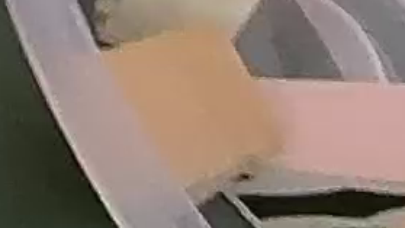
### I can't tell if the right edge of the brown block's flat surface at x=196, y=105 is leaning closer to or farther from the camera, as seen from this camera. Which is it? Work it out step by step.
Normal (right, down, forward): (0.42, -0.49, -0.76)
Result: farther from the camera

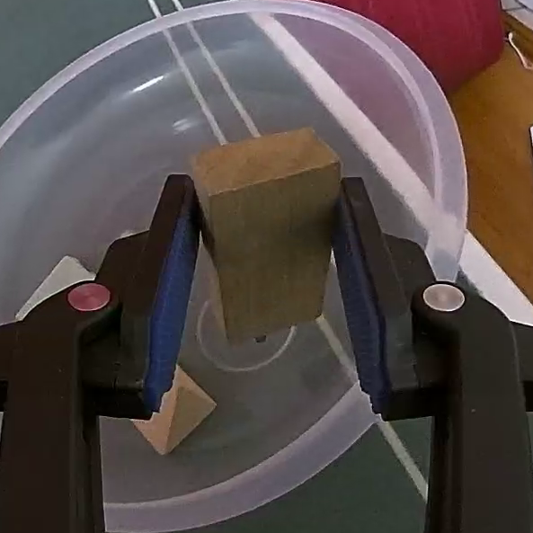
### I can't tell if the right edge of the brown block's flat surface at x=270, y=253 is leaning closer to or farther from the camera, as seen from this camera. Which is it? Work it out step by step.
Normal (right, down, forward): (0.24, 0.73, -0.64)
Result: farther from the camera

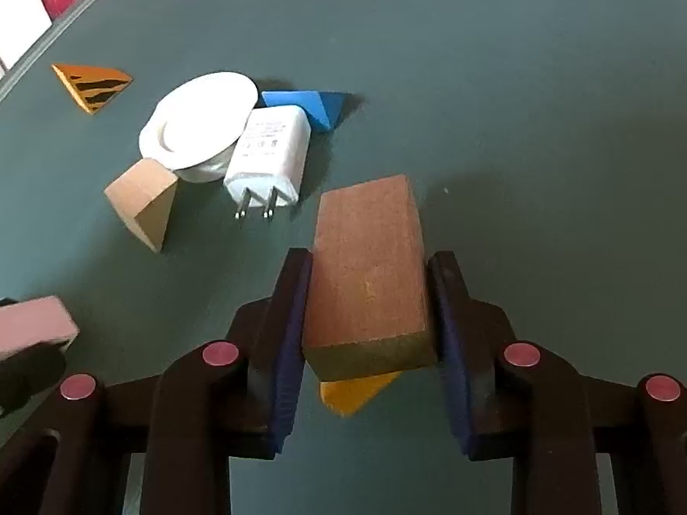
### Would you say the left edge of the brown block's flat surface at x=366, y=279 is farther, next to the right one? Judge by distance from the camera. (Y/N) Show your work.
Normal (right, down, forward): (-0.25, -0.64, -0.73)
Result: Y

